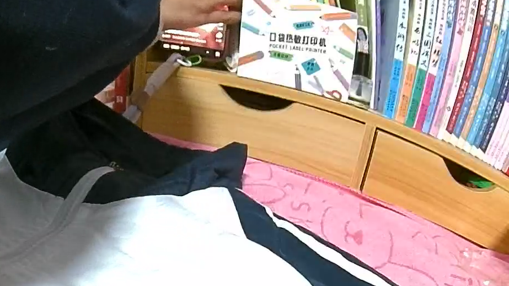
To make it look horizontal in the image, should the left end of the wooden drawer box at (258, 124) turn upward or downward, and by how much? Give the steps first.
Ends: left (146, 94); right (365, 164)
Result: turn it 18 deg downward
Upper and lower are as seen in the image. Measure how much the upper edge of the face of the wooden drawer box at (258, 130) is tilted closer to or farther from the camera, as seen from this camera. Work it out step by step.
Normal (right, down, forward): (-0.06, 0.14, -0.99)
Result: 6 deg closer to the camera
